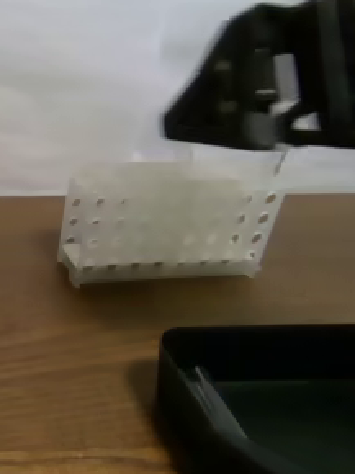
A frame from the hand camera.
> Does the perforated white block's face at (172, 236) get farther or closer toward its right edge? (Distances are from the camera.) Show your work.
Normal (right, down, forward): x=0.43, y=0.46, z=-0.78
Result: Farther.
